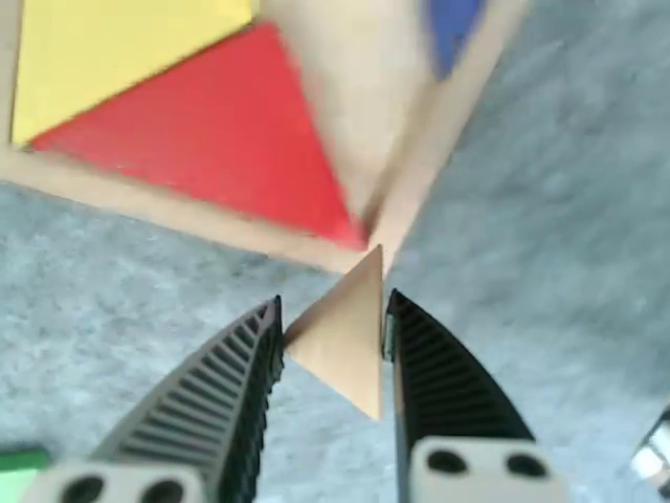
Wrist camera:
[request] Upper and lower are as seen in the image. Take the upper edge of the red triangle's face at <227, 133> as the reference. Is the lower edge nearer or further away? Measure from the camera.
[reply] Further away.
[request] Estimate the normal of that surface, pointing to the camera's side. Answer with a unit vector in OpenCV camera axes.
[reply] (0.13, 0.59, -0.80)
